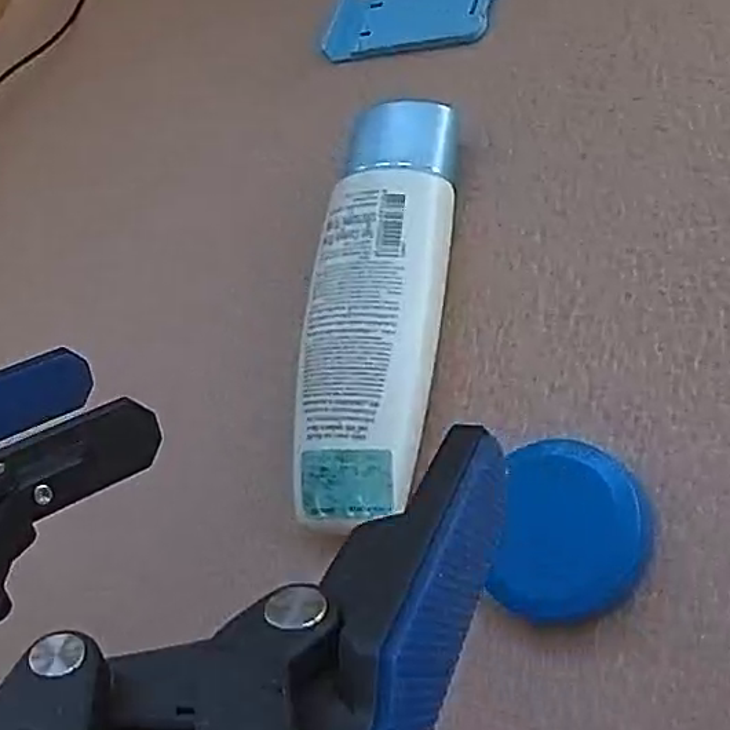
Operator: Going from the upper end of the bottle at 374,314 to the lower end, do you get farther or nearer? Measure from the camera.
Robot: nearer
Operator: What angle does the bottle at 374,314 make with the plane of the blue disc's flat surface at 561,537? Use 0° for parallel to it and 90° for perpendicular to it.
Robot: 1 deg
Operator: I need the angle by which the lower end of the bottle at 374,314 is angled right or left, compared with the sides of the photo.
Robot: left by 10 deg
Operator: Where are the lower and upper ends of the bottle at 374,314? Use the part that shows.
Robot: 342,533 and 419,98
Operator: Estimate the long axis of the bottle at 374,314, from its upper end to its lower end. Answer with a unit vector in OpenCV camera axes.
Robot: [-0.17, 0.96, -0.24]
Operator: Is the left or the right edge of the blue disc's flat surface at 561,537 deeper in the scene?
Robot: left
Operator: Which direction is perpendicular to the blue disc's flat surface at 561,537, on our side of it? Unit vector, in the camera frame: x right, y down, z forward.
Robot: [-0.56, -0.31, -0.77]
